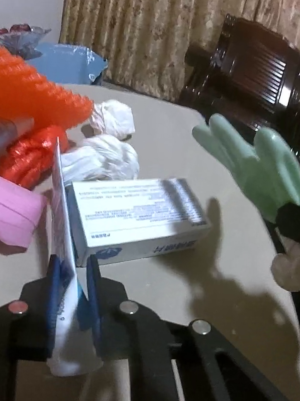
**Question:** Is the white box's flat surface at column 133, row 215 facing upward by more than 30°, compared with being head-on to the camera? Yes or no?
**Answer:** Yes

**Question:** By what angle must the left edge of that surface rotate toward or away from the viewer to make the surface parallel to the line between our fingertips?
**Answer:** Turn it away from the viewer by 5°

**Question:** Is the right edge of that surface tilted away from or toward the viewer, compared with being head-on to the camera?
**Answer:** Away from the viewer

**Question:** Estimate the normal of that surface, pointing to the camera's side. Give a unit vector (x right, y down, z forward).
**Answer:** x=0.33, y=-0.66, z=-0.68

